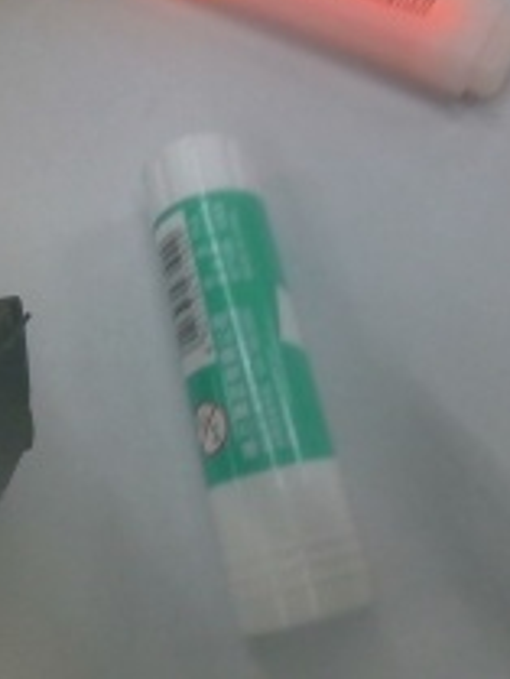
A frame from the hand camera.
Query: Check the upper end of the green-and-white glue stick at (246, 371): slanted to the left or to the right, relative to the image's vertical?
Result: to the left
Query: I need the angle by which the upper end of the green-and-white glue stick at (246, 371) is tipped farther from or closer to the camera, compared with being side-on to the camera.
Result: 16° farther from the camera
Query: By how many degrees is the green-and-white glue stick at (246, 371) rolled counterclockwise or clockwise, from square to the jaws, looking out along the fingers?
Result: 15° counterclockwise
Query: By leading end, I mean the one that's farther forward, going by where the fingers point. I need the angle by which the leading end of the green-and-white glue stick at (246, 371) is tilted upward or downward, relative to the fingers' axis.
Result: 51° upward
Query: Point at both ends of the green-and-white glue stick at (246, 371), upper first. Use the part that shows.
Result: (197, 135) and (299, 626)
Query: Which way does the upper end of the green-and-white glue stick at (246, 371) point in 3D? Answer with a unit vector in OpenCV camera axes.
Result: [-0.20, -0.94, 0.28]
